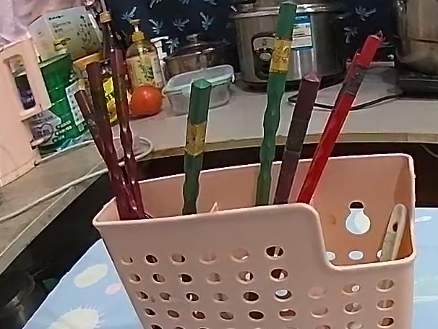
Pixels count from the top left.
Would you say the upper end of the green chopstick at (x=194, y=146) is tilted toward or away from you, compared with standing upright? toward
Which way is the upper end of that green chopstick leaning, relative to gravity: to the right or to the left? right
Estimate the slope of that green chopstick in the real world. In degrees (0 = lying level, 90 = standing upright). 61 degrees
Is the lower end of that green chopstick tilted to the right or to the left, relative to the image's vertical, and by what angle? 6 degrees left
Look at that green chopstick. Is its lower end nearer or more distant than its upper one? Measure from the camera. more distant
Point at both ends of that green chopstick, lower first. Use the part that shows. (x=189, y=214) and (x=202, y=79)
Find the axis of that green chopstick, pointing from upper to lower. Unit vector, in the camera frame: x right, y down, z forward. x=-0.09, y=0.75, z=0.66
